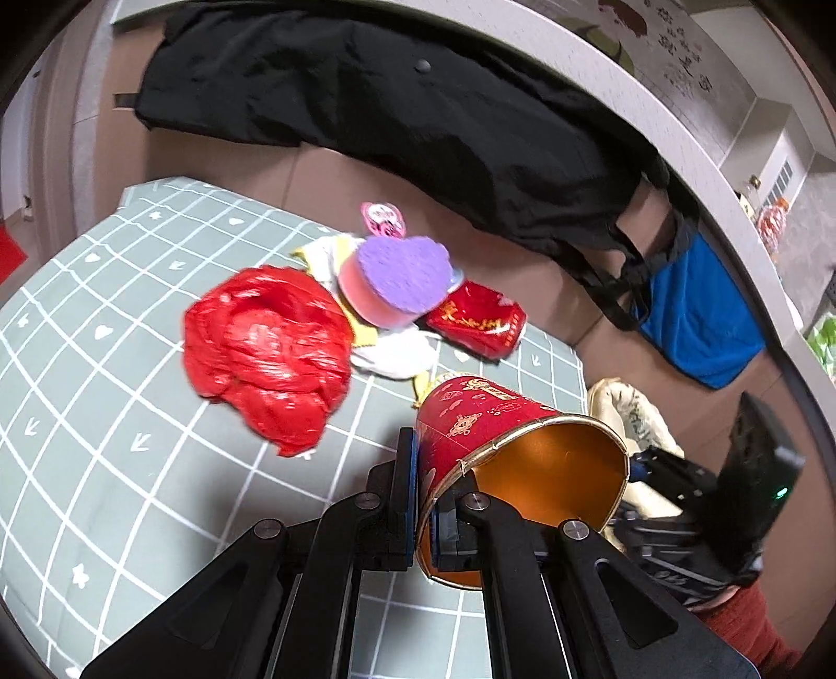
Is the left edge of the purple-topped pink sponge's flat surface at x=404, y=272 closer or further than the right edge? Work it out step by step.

Normal (right, down, forward): (0.65, -0.36, -0.67)
Result: closer

